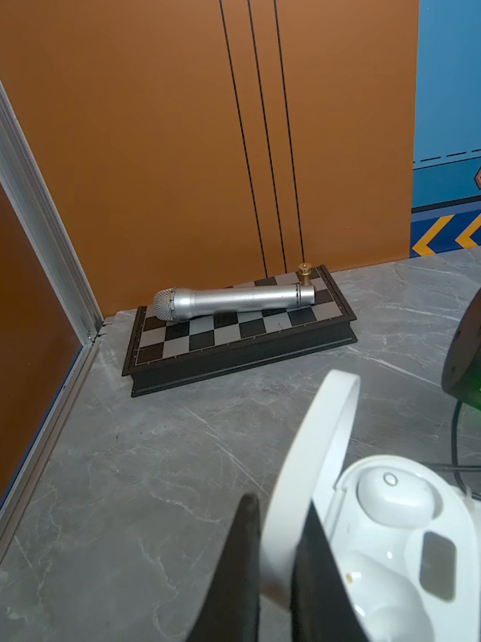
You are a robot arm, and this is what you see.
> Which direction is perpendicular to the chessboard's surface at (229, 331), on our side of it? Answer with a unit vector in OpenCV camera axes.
(-0.20, -0.80, -0.57)
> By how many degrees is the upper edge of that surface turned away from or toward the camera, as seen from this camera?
53° away from the camera
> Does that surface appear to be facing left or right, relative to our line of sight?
Left
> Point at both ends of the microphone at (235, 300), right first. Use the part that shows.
(315, 295) and (152, 306)
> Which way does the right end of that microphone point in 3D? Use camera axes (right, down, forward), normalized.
(0.99, -0.06, -0.14)
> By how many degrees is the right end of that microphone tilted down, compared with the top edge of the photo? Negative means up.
-4
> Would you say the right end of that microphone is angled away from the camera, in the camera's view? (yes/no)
No
